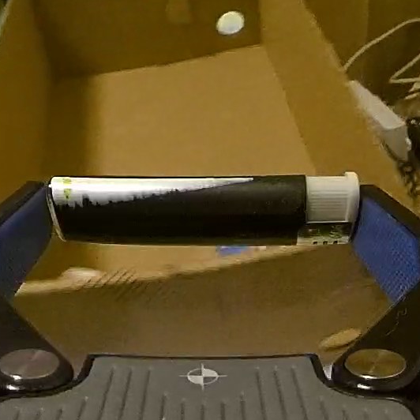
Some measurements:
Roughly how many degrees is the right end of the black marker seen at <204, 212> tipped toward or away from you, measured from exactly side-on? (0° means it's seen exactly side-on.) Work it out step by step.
Ends: right <359, 208>; left <48, 208>
Axis, left to right (right, down, forward): (1.00, 0.00, -0.01)
Result: Toward by 1 deg
